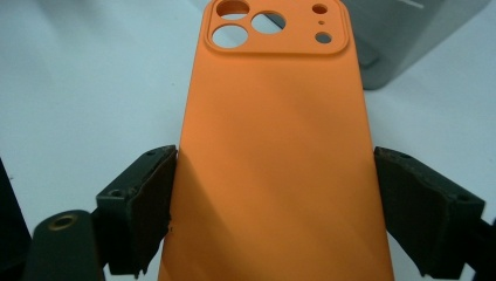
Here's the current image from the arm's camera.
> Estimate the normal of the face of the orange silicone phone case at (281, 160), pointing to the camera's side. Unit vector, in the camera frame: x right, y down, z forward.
(-0.05, -0.41, -0.91)
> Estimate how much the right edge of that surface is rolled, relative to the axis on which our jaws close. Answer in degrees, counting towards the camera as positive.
3
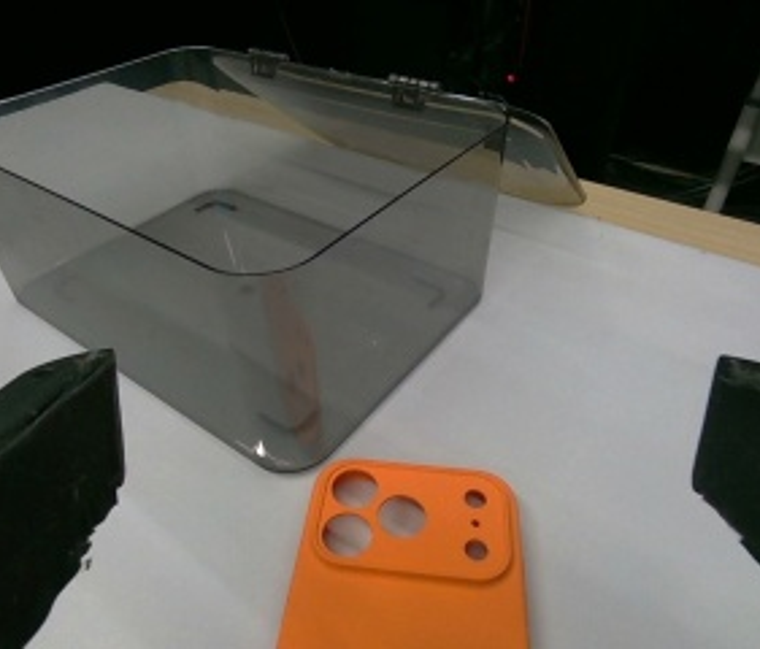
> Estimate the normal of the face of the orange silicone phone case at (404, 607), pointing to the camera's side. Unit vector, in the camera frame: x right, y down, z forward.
(-0.02, -0.75, -0.66)
